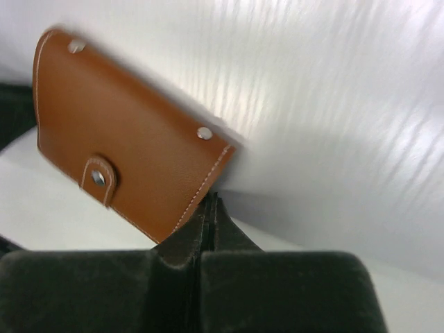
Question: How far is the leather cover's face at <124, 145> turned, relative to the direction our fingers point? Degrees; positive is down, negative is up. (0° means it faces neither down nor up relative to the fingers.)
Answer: -26

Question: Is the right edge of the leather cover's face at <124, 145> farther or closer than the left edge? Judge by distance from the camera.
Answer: closer

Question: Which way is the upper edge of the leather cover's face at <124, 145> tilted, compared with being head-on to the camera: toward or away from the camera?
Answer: toward

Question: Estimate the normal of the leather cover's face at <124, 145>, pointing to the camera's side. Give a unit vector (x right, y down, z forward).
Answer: (-0.36, 0.38, -0.85)

